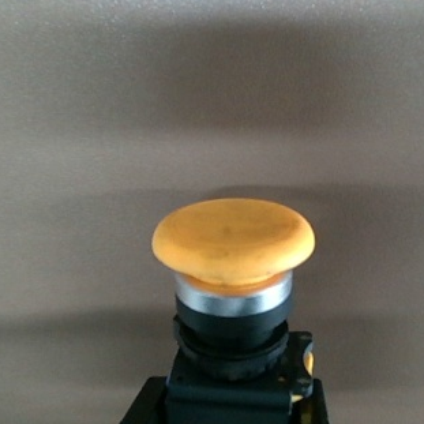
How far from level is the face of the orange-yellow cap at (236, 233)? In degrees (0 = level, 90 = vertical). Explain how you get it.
Normal (right, down, forward): x=-0.04, y=-0.89, z=-0.46
Up: x=-0.10, y=0.33, z=-0.94
Result: 81°
